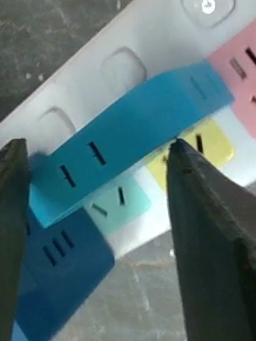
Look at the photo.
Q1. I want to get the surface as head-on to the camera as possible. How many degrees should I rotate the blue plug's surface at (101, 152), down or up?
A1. Turn it 3° up

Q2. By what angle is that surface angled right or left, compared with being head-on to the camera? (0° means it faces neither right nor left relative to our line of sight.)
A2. 23° left

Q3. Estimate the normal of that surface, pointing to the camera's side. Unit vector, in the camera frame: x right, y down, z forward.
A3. [-0.34, 0.08, -0.94]

